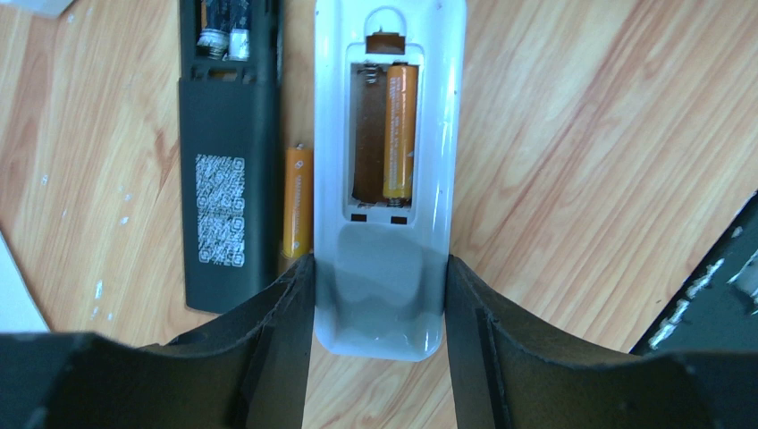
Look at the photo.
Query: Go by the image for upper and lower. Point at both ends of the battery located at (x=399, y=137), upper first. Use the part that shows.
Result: (x=403, y=65) and (x=395, y=205)
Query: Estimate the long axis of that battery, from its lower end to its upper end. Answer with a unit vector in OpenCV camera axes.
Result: x=0.05, y=-0.98, z=-0.19
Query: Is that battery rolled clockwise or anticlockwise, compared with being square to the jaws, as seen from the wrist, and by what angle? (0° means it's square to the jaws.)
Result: 3° clockwise
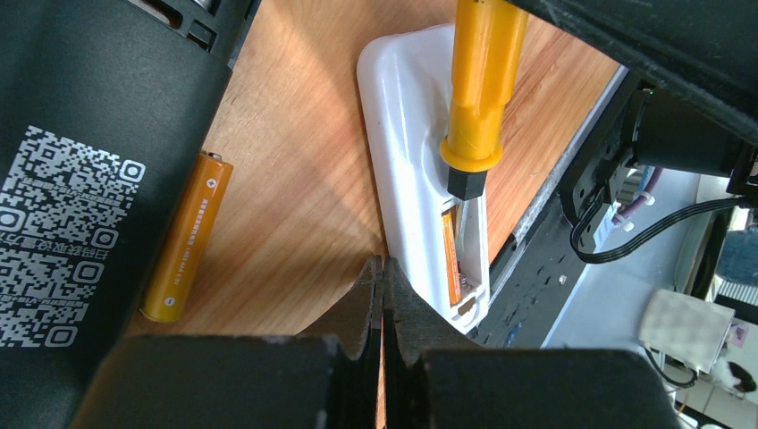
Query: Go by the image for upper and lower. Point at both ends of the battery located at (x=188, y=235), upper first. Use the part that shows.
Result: (x=218, y=155) and (x=156, y=321)
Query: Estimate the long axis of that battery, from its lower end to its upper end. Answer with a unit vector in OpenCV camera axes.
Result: x=0.36, y=-0.93, z=-0.02
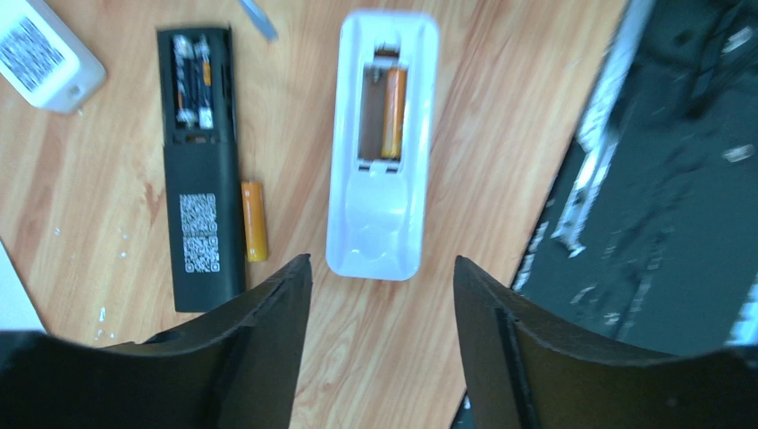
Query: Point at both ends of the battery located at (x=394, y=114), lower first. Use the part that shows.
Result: (x=390, y=159) and (x=398, y=66)
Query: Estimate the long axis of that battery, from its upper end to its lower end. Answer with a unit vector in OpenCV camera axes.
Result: x=-0.08, y=1.00, z=0.05
